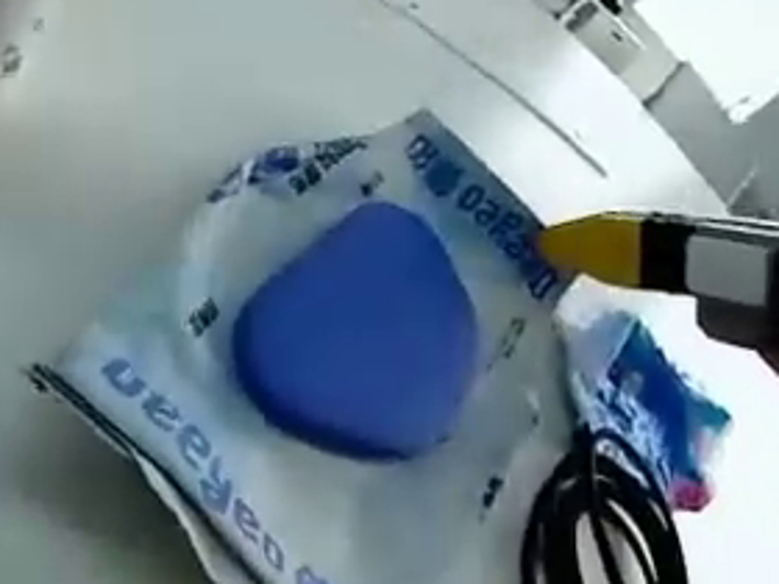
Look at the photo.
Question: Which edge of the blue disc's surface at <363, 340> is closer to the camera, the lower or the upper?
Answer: lower

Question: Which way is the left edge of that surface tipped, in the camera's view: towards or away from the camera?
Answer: towards

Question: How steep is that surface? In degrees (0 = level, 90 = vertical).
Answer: 2°

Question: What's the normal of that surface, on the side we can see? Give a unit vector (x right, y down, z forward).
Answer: (0.61, -0.50, -0.62)

